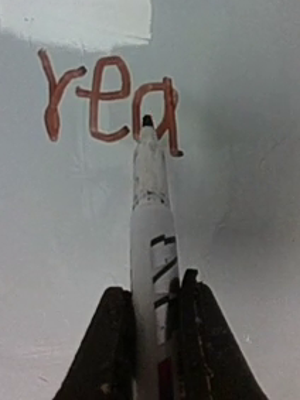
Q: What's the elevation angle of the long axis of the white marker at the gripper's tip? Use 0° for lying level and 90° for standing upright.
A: 21 deg
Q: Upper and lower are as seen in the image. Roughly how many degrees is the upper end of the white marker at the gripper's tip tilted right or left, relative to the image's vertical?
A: Left by 1 deg
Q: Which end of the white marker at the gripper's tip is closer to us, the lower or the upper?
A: The lower end
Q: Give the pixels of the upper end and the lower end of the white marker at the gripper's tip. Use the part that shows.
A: <150, 116> and <157, 399>
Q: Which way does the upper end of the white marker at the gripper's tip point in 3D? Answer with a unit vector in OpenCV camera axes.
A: x=-0.01, y=-0.66, z=0.76
